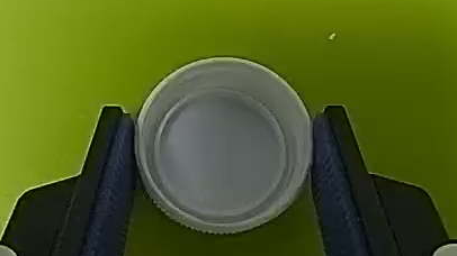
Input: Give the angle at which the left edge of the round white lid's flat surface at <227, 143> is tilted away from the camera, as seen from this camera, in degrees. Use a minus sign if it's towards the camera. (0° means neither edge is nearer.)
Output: -5
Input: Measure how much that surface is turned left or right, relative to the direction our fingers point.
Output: 5° right
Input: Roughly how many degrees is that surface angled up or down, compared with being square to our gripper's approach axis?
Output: 38° up
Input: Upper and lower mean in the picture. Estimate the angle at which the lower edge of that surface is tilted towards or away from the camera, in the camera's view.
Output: 7° towards the camera
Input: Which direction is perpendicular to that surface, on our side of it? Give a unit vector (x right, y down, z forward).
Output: x=0.09, y=-0.15, z=-0.98
